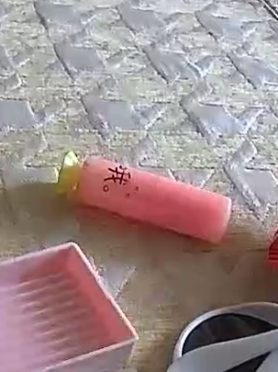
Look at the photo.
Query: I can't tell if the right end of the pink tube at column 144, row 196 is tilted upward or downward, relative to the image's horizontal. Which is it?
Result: Down
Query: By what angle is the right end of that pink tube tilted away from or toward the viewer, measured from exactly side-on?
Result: 4 degrees toward
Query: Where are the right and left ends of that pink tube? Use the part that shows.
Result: column 229, row 224 and column 59, row 170
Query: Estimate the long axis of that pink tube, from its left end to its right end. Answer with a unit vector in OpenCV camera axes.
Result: (0.95, 0.30, -0.09)
